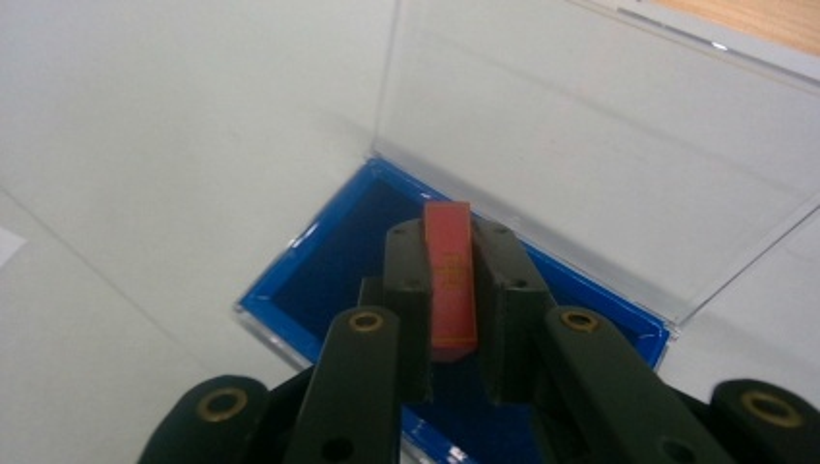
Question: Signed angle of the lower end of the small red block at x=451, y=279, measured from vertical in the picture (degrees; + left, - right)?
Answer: -4

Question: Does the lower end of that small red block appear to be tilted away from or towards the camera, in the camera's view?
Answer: Towards the camera.

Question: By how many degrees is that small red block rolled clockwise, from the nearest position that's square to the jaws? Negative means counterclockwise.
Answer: -2

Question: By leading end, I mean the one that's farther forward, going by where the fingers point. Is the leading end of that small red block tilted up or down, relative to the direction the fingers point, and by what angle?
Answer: Up by 46°.

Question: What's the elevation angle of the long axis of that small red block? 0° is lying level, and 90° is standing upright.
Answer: 1°.

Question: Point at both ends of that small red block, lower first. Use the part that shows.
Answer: x=457, y=360 and x=446, y=201

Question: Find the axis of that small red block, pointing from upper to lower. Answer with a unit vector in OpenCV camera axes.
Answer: (0.02, 0.90, -0.43)

